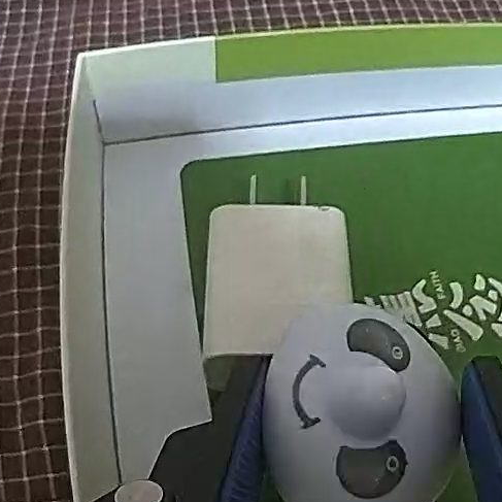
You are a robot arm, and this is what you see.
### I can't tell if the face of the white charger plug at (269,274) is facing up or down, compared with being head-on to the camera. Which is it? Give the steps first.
Normal (right, down, forward): [0.02, -0.55, -0.84]
Result: up

